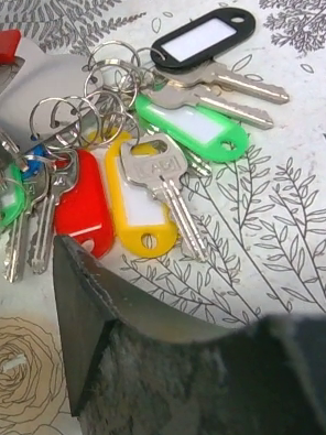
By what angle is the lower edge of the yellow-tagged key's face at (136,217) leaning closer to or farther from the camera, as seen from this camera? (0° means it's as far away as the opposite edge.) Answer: Closer by 24°.
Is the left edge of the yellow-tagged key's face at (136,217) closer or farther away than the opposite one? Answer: Closer.
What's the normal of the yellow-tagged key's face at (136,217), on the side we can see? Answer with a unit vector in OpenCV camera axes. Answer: [0.26, -0.40, -0.88]
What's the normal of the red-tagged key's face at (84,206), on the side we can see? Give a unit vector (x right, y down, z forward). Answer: [-0.12, -0.35, -0.93]
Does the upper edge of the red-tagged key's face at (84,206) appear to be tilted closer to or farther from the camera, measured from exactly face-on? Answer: Farther.
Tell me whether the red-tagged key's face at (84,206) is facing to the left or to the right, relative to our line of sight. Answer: Left.
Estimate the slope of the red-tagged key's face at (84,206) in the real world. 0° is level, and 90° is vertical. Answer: 8°.
